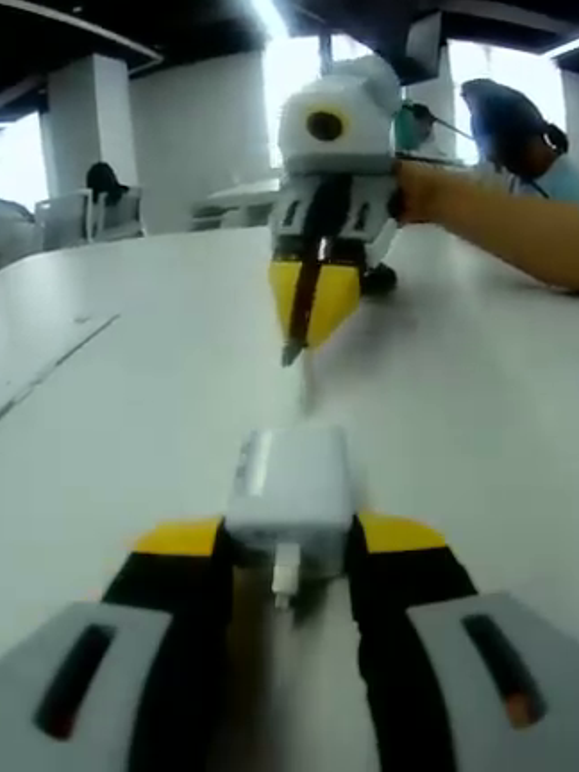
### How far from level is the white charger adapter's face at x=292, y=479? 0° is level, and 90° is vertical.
2 degrees

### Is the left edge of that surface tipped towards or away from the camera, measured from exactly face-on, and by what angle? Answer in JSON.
{"direction": "away", "degrees": 4}

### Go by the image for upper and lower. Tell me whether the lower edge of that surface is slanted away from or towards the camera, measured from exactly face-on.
towards

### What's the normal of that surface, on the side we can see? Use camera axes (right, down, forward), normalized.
x=-0.05, y=-0.85, z=-0.53

